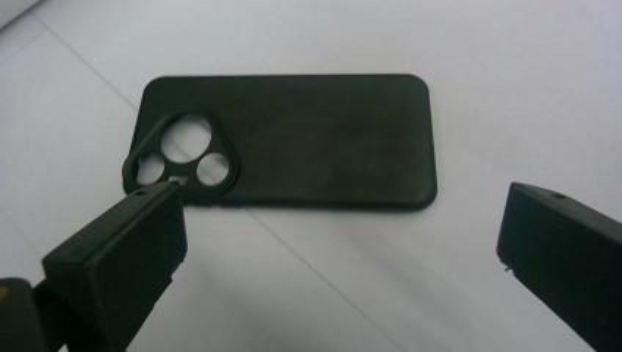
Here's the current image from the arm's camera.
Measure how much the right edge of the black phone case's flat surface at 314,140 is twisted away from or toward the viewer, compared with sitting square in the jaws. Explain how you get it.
Normal (right, down, forward): x=-0.06, y=-0.30, z=-0.95
Line between the fingertips: x=1.00, y=0.01, z=0.01
Result: Toward by 4 degrees
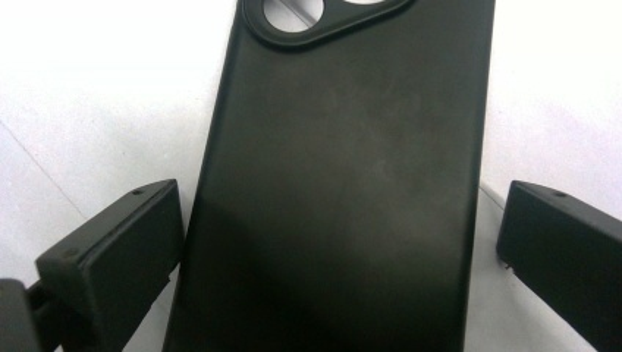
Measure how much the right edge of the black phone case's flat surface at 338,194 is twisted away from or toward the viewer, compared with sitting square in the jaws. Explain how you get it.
Normal (right, down, forward): x=-0.03, y=-0.11, z=-0.99
Line between the fingertips: x=1.00, y=0.01, z=0.01
Result: Toward by 2 degrees
